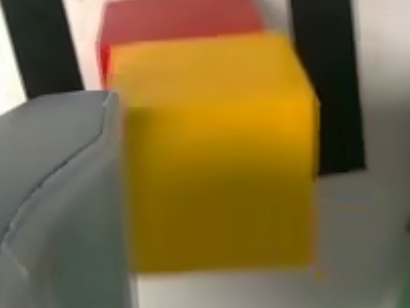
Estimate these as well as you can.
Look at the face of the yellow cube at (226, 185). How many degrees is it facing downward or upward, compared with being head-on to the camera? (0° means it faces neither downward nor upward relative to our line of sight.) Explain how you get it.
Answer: Normal (right, down, forward): x=0.05, y=0.41, z=-0.91
Result: 27° downward
